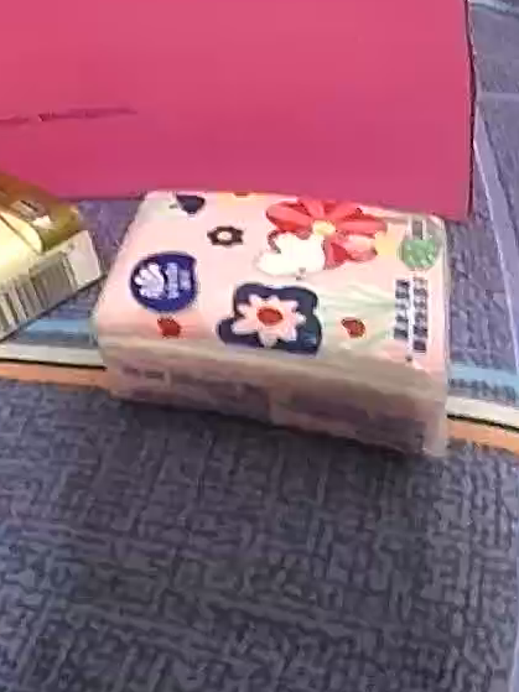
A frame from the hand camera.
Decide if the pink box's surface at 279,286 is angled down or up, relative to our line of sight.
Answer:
up
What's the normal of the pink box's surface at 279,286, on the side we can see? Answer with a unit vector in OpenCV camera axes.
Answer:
[-0.08, -0.64, -0.76]
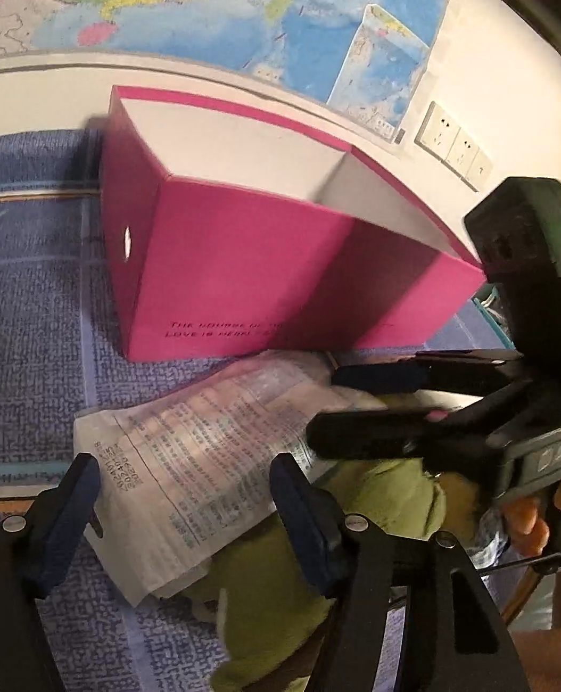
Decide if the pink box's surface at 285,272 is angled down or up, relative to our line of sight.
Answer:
down
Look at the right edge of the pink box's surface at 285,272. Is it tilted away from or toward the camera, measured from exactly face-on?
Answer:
away from the camera
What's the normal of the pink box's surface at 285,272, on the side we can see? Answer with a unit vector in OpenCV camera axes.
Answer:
[0.36, 0.80, -0.47]
